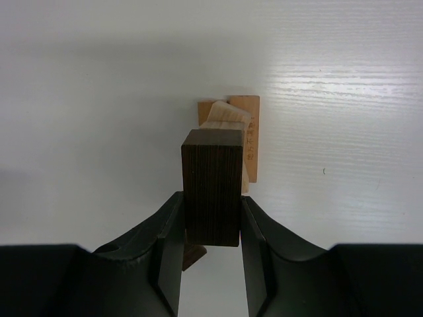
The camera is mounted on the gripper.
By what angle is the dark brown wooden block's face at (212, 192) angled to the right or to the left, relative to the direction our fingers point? 6° left
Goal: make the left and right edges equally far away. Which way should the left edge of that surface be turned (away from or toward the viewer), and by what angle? turn it 6° toward the viewer
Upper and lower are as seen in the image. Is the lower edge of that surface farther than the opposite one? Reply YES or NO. YES
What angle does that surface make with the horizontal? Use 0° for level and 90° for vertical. 3°
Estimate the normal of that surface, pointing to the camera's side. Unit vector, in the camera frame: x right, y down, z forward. [-0.10, 0.32, -0.94]
